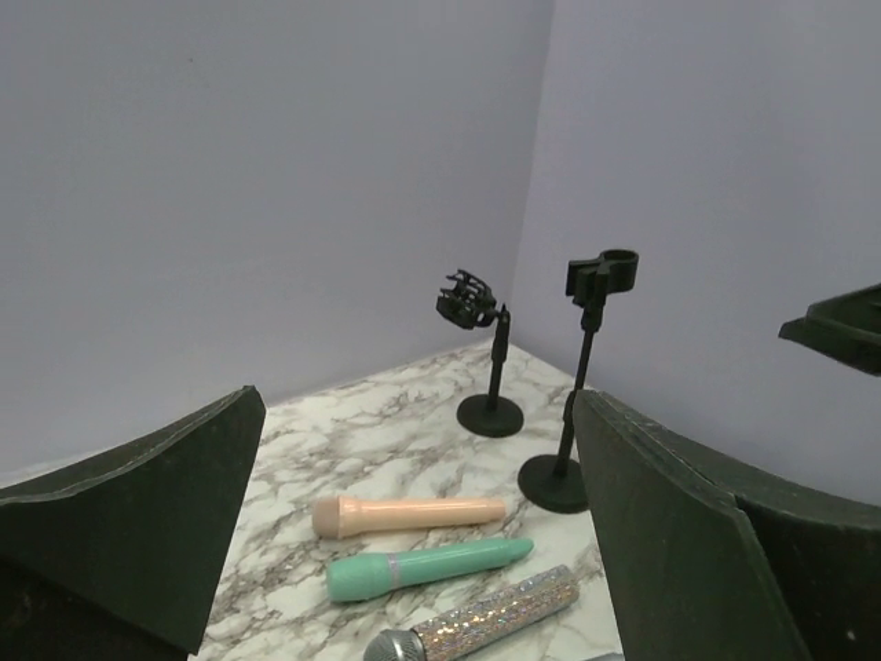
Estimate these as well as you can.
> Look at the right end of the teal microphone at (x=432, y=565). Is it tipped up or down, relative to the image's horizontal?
Up
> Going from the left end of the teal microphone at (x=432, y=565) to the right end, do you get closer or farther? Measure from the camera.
Farther
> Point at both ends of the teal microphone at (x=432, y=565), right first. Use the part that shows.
(x=533, y=546) and (x=327, y=583)
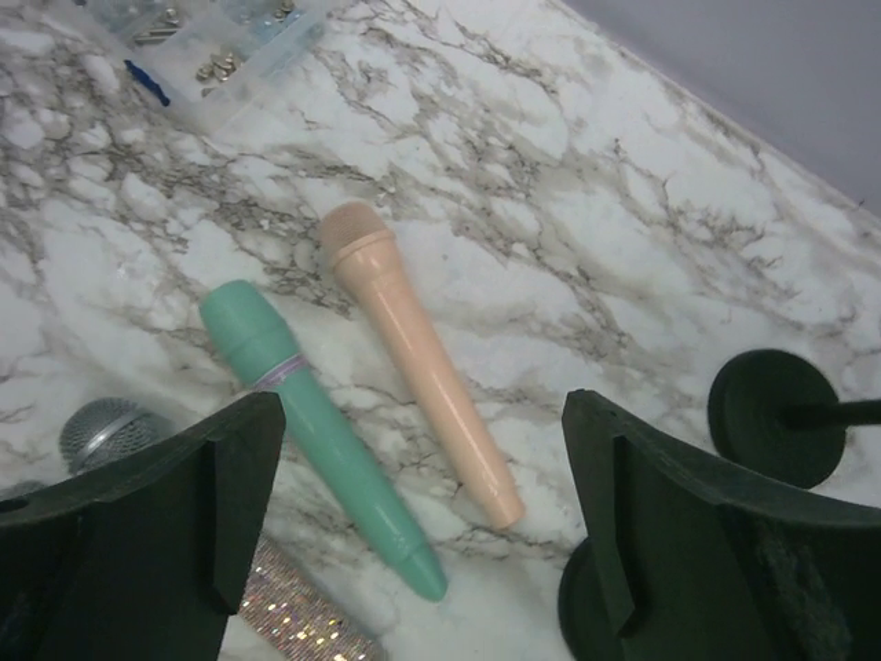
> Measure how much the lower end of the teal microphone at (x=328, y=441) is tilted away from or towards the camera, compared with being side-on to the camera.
Away from the camera by 4°
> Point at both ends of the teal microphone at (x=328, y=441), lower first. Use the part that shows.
(x=439, y=600) and (x=222, y=286)
